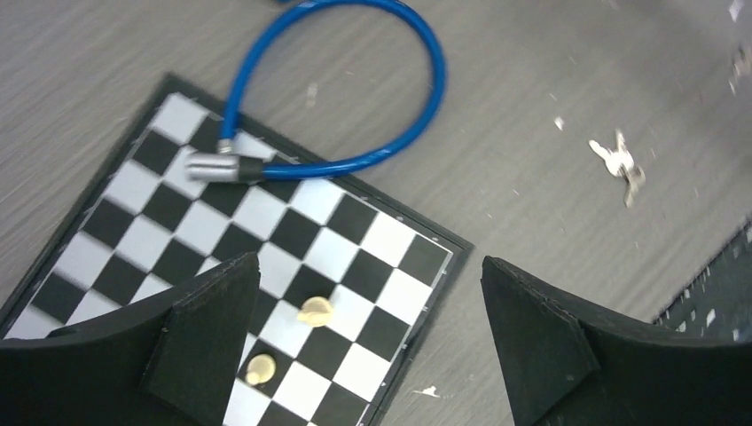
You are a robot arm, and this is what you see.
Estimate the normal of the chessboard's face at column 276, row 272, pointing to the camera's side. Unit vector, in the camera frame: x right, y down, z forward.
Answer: x=0.04, y=-0.13, z=-0.99
